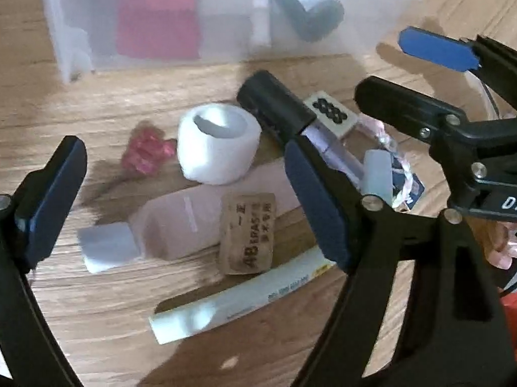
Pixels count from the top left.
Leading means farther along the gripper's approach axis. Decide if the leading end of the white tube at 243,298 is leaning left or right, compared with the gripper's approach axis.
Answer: Right.
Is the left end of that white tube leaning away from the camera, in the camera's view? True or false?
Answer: False.
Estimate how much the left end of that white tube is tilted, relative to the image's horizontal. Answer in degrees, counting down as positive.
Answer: 23
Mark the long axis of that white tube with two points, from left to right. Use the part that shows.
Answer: 152,329 and 328,254
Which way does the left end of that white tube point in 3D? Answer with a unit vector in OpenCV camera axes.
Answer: [-0.85, 0.34, -0.41]
